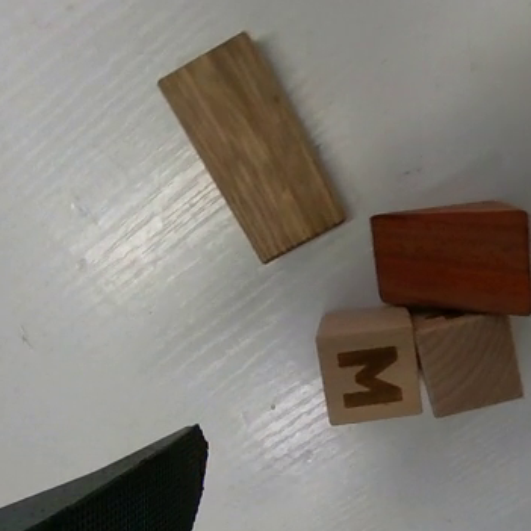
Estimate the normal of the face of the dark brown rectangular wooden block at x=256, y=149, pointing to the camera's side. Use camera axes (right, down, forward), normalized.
(-0.15, 0.16, -0.98)

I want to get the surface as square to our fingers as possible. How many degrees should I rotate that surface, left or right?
Turn it 5° left

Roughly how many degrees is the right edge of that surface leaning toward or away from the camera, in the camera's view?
9° toward the camera

